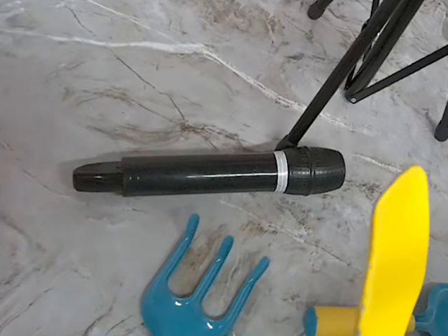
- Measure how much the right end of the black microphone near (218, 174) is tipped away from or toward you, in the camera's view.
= away from me by 7°
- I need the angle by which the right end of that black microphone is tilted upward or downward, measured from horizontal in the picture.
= upward by 2°
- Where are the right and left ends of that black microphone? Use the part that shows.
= (345, 170) and (73, 179)
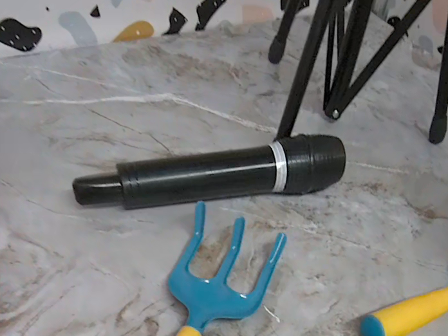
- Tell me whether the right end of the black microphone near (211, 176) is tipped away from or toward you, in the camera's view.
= away from me
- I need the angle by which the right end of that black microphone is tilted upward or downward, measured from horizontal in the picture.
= upward by 8°
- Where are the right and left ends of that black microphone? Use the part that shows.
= (345, 157) and (74, 196)
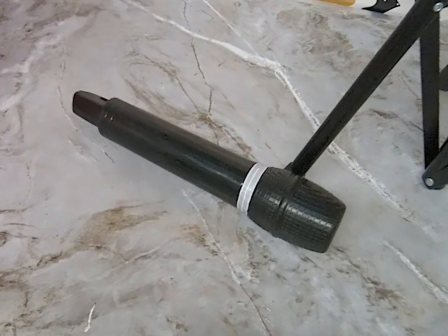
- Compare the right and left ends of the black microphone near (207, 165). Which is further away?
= the left end
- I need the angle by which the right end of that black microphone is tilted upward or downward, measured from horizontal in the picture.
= downward by 27°
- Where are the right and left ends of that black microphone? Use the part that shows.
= (336, 231) and (73, 96)
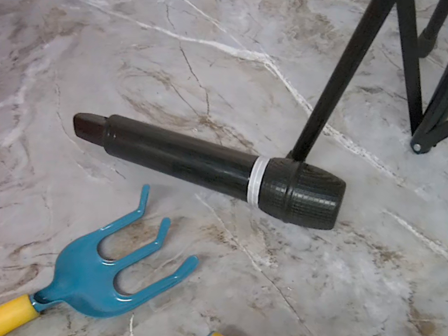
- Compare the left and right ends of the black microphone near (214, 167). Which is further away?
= the left end
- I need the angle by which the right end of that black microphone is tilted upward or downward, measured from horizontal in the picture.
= downward by 19°
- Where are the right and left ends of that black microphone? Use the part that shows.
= (339, 209) and (73, 120)
